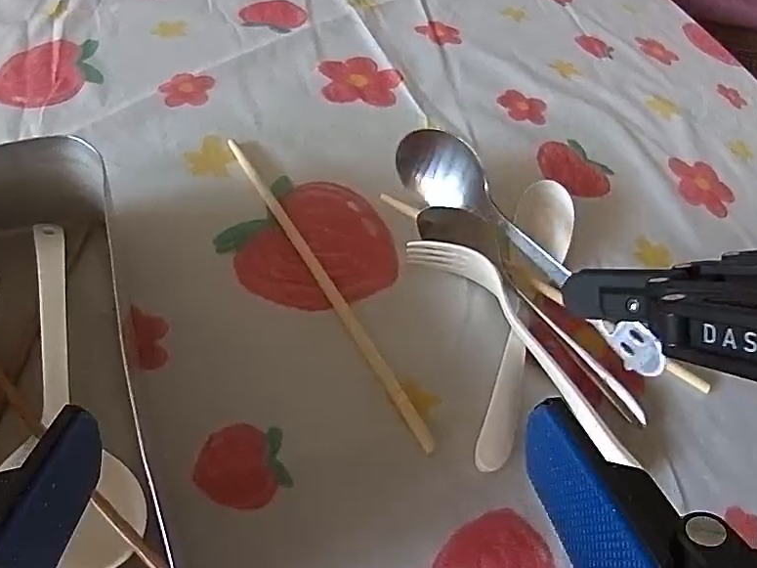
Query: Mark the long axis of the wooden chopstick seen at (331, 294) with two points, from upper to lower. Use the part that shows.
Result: (229, 138) and (434, 450)
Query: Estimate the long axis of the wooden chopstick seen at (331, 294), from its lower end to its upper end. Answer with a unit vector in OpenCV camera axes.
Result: (-0.52, -0.73, 0.43)
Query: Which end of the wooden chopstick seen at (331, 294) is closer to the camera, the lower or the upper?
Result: lower
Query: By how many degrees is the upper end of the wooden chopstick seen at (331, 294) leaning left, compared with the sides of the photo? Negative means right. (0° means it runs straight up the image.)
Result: 33
